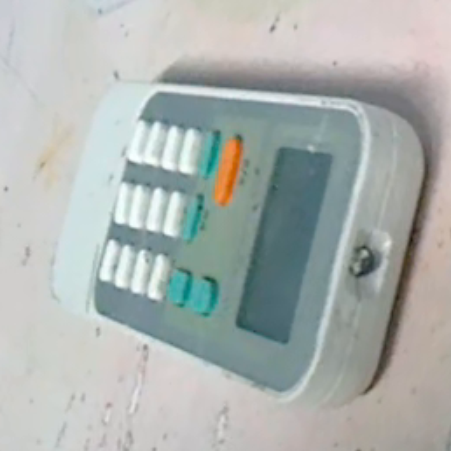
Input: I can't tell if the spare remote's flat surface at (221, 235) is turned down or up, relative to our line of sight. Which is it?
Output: up
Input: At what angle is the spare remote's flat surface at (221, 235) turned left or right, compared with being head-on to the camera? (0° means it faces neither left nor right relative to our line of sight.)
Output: left by 64 deg
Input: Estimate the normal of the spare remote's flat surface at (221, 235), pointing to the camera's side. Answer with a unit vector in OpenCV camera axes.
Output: [-0.87, -0.23, -0.43]
